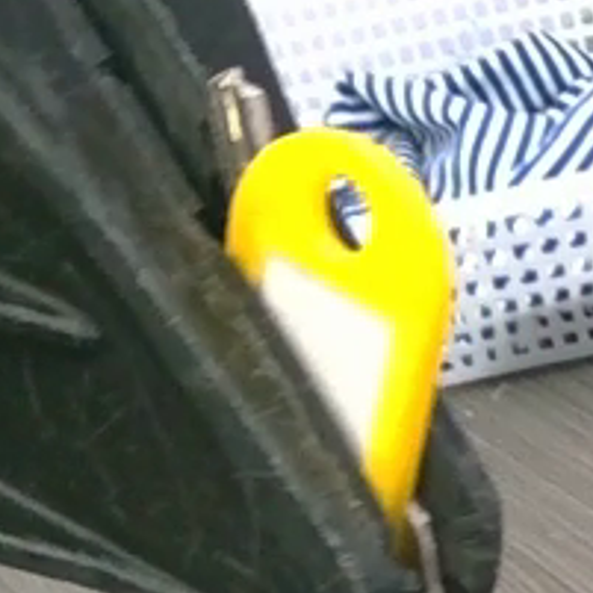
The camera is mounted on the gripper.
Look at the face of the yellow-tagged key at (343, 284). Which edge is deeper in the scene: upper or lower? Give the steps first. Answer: Normal (right, down, forward): [-0.71, 0.21, -0.67]
Result: the lower edge
